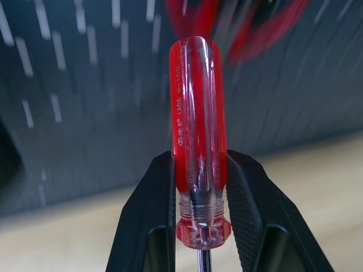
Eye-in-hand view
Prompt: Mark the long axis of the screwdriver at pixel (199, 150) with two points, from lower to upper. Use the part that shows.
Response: (203, 271) and (194, 36)

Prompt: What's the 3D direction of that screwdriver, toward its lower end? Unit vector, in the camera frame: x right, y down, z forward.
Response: [0.04, 1.00, 0.02]

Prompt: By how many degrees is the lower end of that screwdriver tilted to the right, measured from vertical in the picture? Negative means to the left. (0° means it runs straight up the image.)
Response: 2

